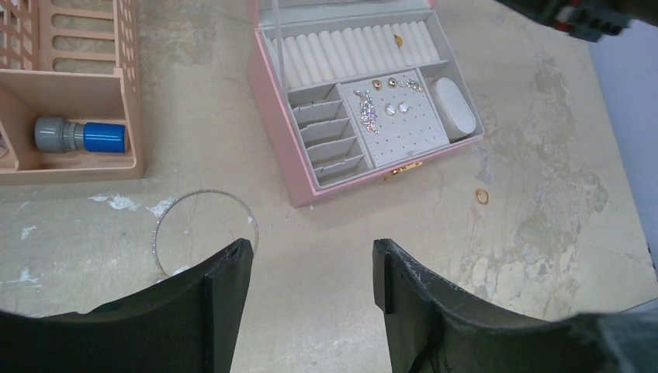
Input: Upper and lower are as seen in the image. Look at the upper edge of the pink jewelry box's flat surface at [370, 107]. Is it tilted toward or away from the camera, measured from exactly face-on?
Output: Away from the camera
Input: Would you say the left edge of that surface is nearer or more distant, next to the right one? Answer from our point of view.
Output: Nearer
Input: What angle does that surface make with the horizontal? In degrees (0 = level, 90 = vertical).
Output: 5 deg
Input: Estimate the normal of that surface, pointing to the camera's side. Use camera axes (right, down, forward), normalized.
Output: [0.32, -0.29, -0.90]
